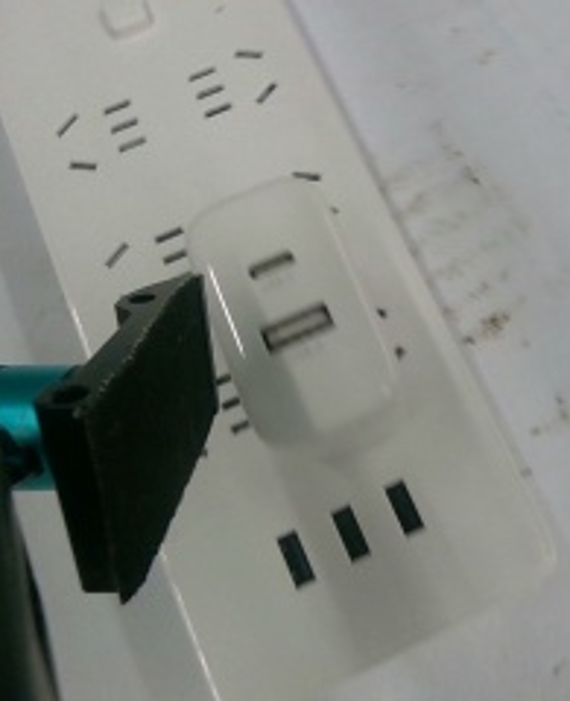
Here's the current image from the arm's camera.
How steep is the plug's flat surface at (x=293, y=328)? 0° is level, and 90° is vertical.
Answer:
0 deg
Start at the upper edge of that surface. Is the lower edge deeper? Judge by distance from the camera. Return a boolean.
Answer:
false
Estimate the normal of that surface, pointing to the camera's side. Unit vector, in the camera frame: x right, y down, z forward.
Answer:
x=-0.15, y=-0.23, z=-0.96
